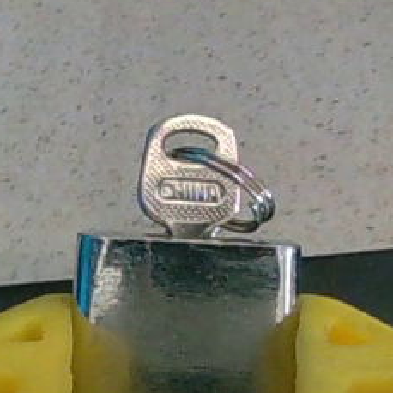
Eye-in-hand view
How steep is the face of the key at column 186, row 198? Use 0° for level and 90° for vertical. 24 degrees
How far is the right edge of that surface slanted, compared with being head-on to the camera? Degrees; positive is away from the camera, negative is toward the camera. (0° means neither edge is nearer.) 2
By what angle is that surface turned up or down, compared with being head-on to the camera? 4 degrees up
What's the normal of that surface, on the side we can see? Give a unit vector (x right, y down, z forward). x=0.04, y=-0.07, z=-1.00
